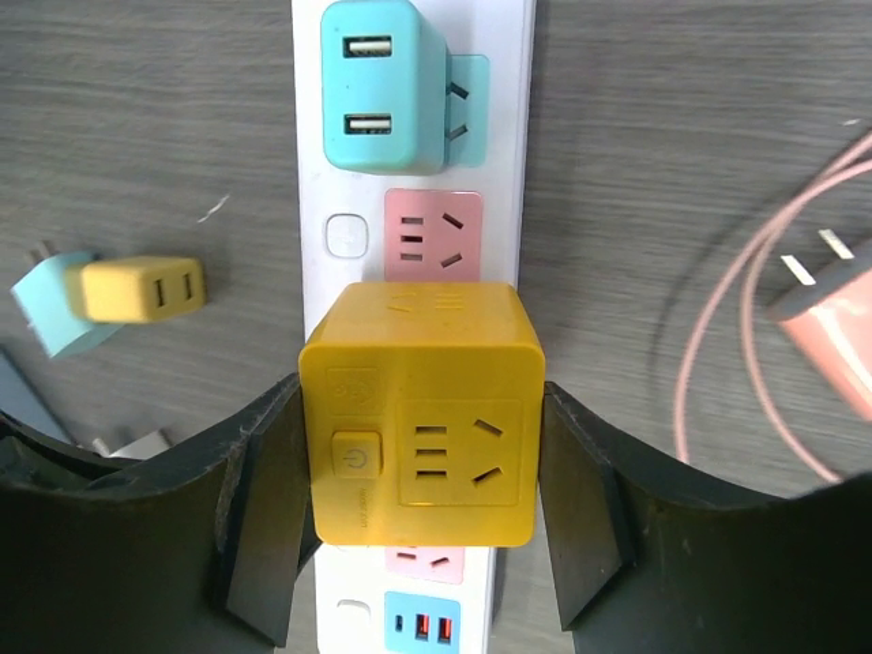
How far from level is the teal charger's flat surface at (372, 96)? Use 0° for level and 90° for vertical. 17 degrees.
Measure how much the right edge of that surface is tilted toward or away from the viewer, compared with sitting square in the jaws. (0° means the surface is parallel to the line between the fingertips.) 2 degrees toward the viewer.
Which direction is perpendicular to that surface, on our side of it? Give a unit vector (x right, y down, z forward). [-0.04, 0.24, -0.97]
